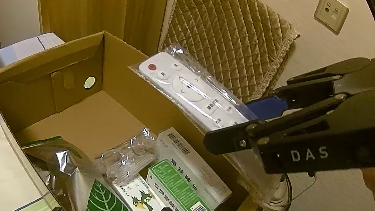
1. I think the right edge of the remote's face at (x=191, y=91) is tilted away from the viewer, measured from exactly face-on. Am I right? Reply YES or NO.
YES
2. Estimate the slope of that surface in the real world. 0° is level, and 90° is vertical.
12°
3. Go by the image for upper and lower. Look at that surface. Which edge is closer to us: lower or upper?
the lower edge
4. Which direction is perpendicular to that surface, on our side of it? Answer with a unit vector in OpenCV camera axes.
x=0.30, y=-0.57, z=-0.77
